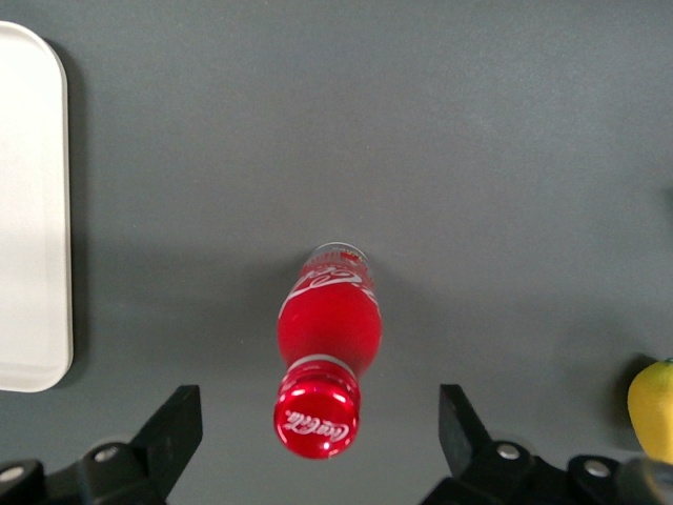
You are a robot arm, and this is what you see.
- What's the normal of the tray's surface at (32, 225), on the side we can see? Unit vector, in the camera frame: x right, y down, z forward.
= (-0.02, 0.19, -0.98)
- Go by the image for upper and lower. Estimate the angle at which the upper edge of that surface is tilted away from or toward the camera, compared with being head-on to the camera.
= 10° toward
